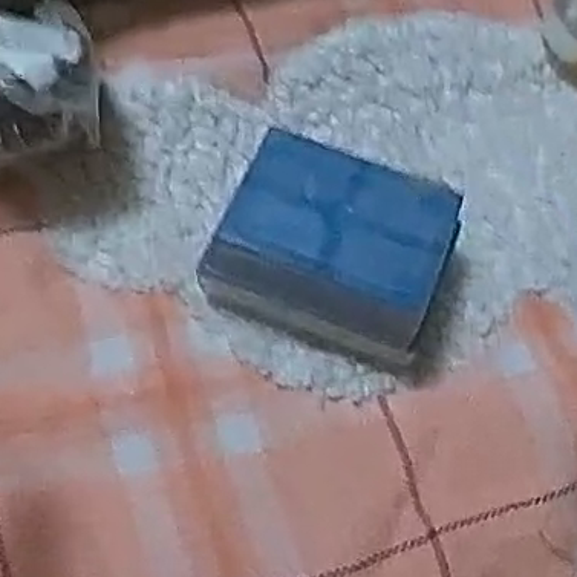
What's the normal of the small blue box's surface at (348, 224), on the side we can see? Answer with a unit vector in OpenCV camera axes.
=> x=0.09, y=-0.43, z=-0.90
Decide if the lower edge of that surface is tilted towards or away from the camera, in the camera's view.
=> Towards
